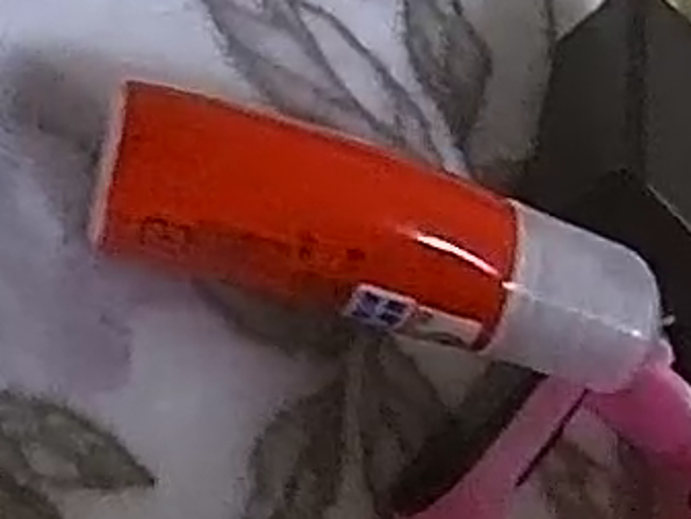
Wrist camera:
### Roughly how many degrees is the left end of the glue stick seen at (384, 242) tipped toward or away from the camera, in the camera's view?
18° toward the camera

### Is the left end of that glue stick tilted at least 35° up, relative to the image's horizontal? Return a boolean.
False

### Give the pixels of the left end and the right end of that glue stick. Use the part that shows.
(99, 159) and (659, 345)

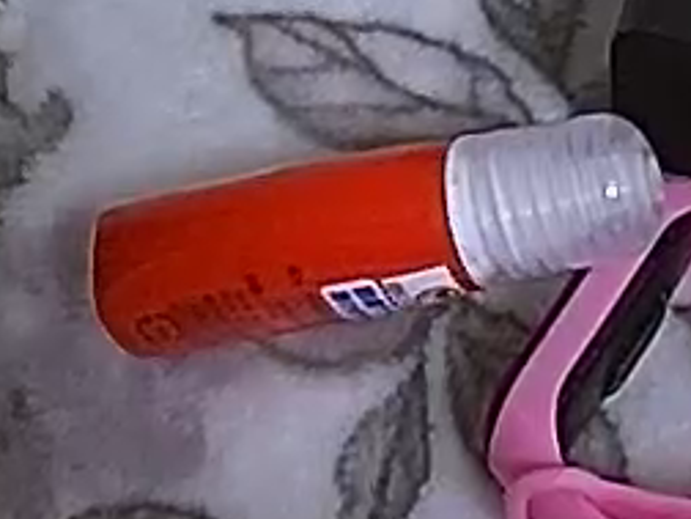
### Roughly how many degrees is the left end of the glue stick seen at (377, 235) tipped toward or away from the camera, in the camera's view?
16° away from the camera

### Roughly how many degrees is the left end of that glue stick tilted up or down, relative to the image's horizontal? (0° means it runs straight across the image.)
13° down

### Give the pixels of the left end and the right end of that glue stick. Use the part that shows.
(92, 301) and (662, 174)

